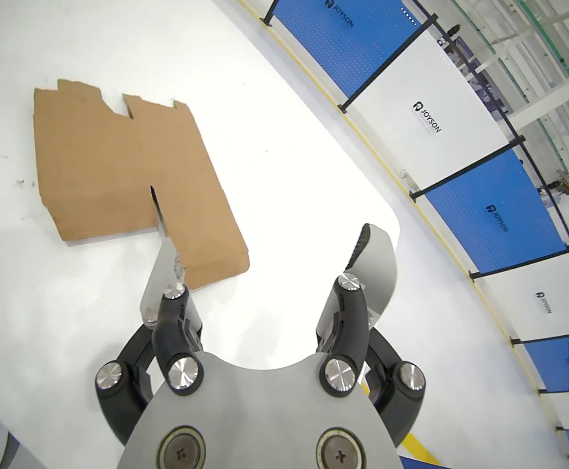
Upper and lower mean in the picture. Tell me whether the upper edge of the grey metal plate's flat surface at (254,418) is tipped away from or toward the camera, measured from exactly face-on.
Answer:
away from the camera
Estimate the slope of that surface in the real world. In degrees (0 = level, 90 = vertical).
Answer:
43 deg
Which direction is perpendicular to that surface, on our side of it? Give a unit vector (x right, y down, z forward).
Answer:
[0.04, -0.86, -0.50]
